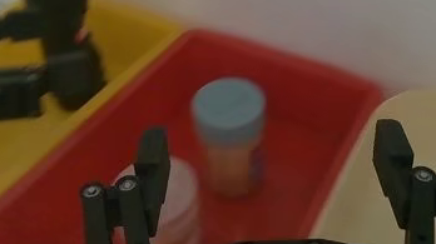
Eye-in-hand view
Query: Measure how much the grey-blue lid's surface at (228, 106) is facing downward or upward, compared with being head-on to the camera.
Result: Up by 44°
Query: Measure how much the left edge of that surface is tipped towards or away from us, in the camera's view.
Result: Away by 4°
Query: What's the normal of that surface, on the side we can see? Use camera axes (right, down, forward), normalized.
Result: x=-0.06, y=-0.67, z=-0.74
